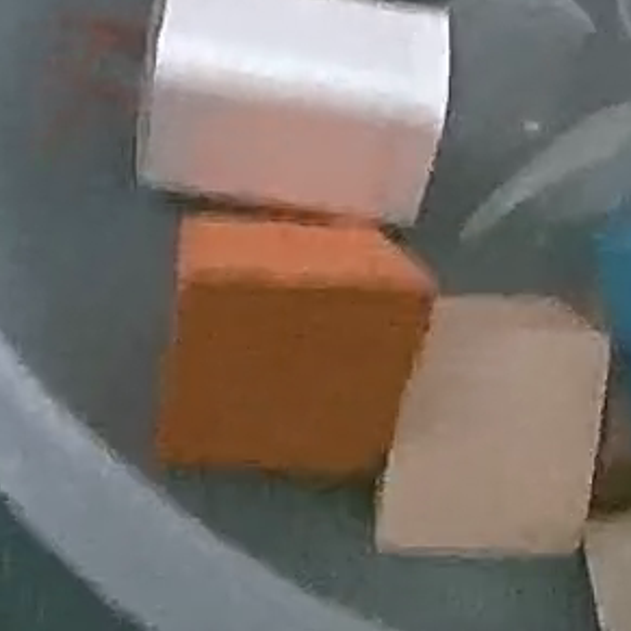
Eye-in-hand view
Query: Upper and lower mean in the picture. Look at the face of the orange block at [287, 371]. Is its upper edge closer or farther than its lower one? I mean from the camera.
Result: Closer
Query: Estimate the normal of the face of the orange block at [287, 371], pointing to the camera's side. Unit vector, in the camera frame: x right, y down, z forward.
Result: x=0.04, y=0.75, z=-0.66
